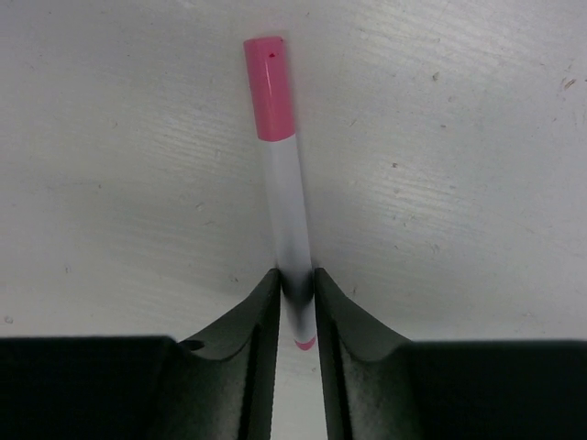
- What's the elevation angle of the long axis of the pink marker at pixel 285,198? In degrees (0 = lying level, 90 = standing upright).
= 1°
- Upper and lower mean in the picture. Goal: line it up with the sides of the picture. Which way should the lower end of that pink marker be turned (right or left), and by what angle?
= turn it left by 8°
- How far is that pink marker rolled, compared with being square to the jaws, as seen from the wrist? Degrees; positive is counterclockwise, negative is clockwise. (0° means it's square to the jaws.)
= 6
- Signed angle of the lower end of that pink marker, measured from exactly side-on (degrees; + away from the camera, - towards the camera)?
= 28
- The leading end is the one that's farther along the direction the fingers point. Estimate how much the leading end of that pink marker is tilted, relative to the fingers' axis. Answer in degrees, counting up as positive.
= 67
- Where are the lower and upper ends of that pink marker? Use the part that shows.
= 306,349 and 263,37
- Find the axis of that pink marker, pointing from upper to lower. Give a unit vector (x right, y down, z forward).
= [0.11, 0.89, 0.45]
